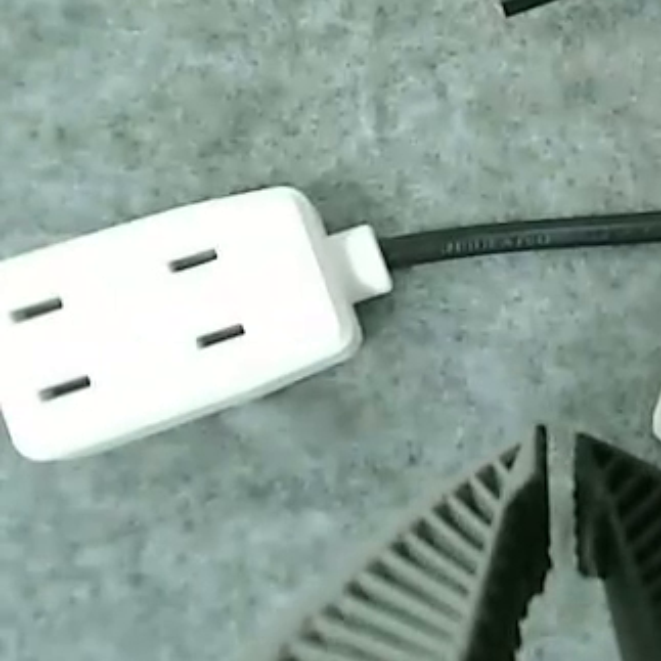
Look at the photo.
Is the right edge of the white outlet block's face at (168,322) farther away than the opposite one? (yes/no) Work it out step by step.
Normal (right, down, forward): x=-0.16, y=-0.10, z=-0.98
Result: No.

